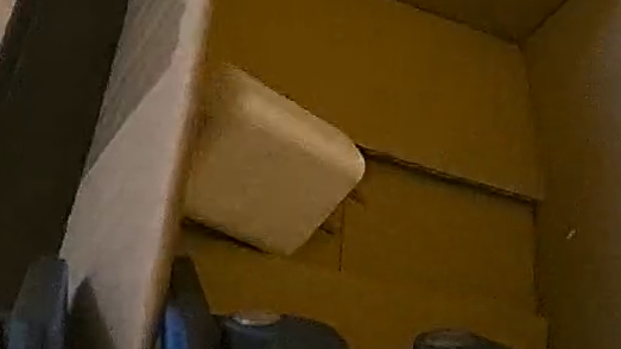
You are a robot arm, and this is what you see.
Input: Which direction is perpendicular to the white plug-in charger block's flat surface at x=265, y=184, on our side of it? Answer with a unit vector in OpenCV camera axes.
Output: x=0.17, y=0.58, z=-0.80
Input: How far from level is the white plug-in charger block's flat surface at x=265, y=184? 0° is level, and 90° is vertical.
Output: 65 degrees
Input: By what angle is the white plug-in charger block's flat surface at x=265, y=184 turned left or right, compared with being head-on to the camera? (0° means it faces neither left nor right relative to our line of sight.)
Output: 9 degrees right
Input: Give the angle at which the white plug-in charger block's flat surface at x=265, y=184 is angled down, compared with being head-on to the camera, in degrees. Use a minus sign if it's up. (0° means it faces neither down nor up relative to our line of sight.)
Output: 37
